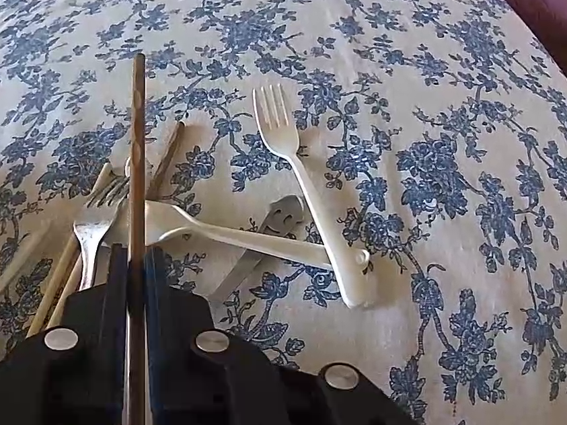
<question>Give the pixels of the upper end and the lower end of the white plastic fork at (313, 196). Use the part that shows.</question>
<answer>(253, 89) and (365, 307)</answer>
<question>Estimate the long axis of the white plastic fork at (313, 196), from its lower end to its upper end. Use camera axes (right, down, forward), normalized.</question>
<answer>(-0.33, -0.74, 0.58)</answer>
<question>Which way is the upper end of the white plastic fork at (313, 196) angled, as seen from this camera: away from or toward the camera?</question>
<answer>Away.</answer>
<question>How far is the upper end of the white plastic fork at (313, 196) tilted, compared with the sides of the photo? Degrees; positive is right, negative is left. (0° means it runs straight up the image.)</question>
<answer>-27</answer>
